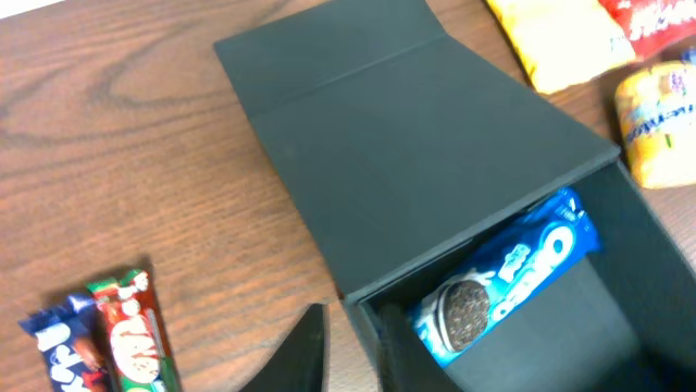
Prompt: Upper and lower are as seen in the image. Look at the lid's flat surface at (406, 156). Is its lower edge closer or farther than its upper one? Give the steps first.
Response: Normal (right, down, forward): [-0.11, -0.61, -0.78]
Result: Closer

